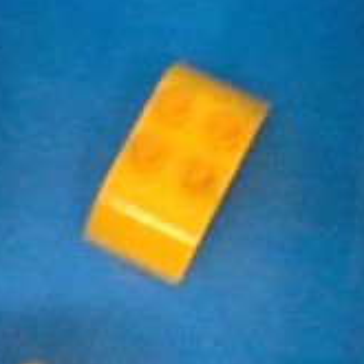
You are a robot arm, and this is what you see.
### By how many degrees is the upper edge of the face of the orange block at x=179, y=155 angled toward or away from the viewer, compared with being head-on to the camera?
Away by 25°.

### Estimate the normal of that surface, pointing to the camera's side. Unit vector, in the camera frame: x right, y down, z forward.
[0.15, -0.40, -0.91]

